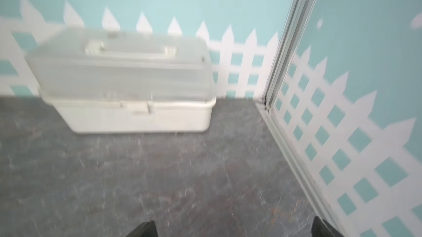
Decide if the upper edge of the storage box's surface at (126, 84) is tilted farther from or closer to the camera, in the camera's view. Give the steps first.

Normal (right, down, forward): x=0.10, y=0.44, z=-0.89
Result: closer to the camera

